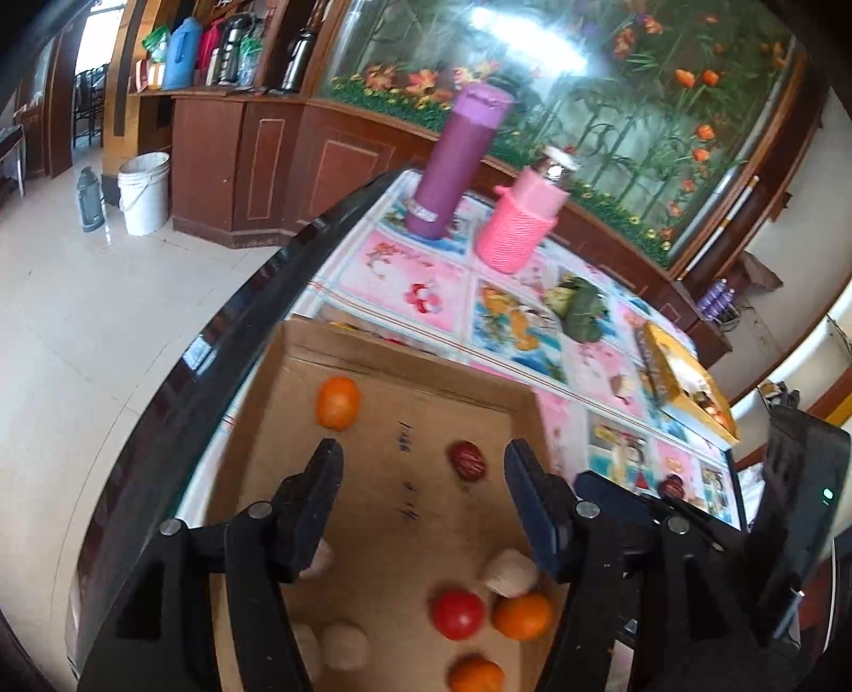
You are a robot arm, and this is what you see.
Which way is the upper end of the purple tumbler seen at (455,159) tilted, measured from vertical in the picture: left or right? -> Right.
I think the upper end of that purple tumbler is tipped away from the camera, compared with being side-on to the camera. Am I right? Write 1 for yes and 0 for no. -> 0
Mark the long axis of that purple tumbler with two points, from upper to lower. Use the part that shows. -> (493,86) and (419,235)
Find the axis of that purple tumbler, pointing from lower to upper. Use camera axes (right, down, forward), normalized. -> x=0.37, y=-0.61, z=-0.70
